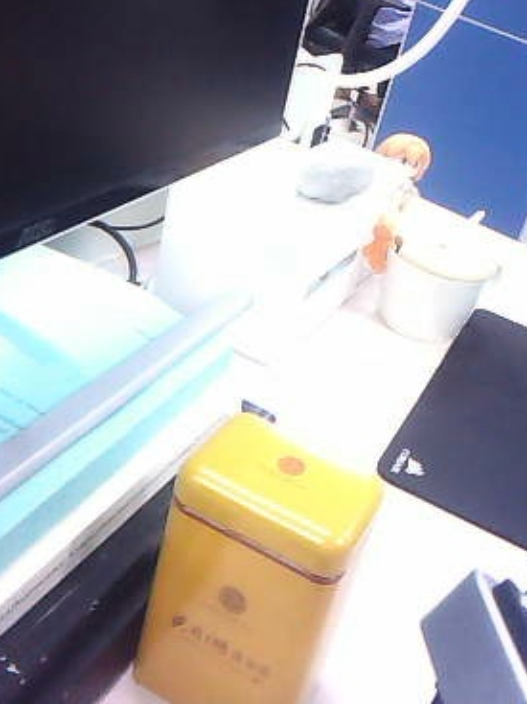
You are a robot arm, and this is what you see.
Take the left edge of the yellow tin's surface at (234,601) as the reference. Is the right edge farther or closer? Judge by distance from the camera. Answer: closer
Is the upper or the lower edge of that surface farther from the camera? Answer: lower
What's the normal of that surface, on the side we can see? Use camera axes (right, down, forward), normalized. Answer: (-0.45, 0.40, -0.80)
